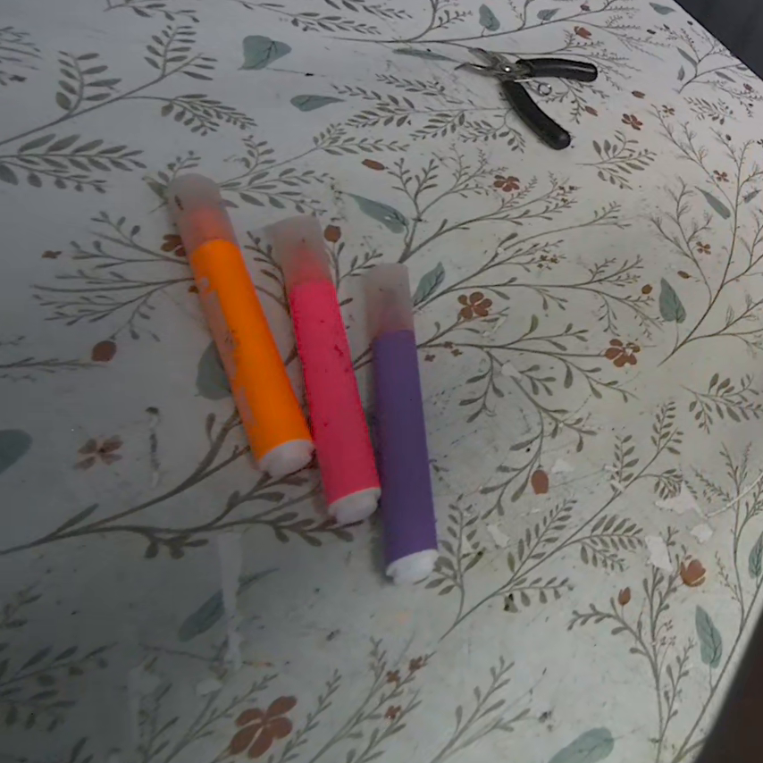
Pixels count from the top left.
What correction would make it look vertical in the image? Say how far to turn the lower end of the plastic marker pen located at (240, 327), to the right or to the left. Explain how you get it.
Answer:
Ends: lower (292, 472); upper (184, 174)
Result: turn it left by 20 degrees
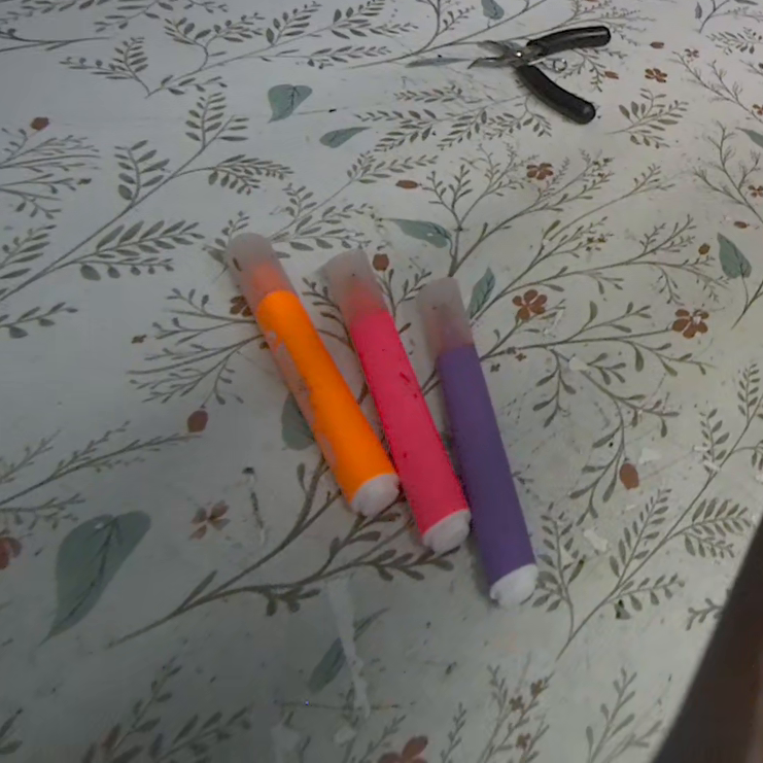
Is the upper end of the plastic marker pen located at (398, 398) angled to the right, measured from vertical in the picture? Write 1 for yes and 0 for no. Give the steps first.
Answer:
Ends: upper (344, 252); lower (453, 548)
Result: 0
